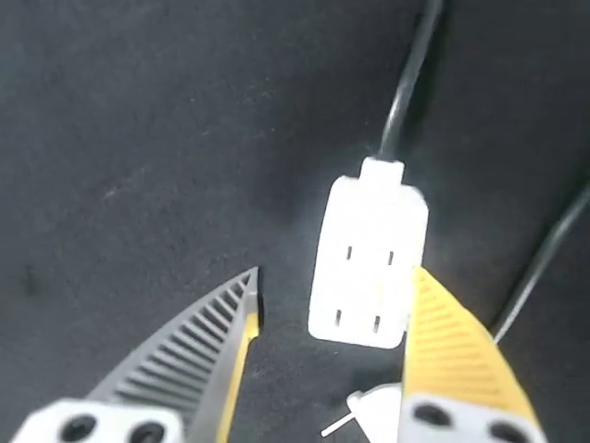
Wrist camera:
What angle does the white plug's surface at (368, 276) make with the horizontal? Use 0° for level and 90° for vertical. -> 14°.
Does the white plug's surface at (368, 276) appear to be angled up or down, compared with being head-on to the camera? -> Down.
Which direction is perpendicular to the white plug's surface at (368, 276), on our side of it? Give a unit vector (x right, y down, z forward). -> x=0.05, y=0.11, z=-0.99
